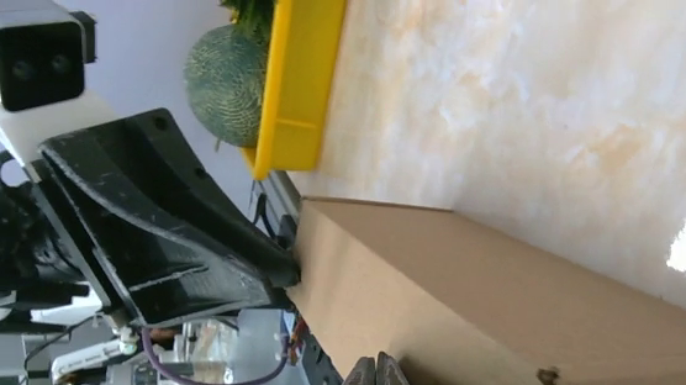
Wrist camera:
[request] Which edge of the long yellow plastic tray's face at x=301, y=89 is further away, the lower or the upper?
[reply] the lower edge
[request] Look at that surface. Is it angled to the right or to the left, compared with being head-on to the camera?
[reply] to the right
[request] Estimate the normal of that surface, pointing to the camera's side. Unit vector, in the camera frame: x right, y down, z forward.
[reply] (0.47, 0.36, -0.81)
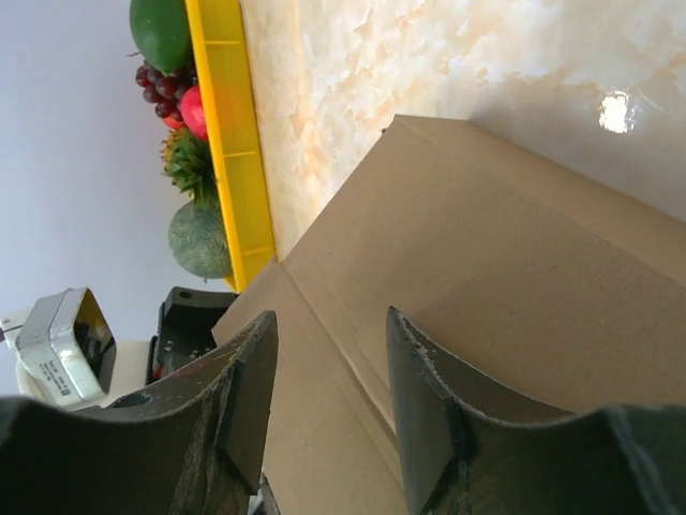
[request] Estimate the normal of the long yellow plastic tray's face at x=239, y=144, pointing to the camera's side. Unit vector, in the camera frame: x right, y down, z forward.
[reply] (0.63, 0.18, -0.75)
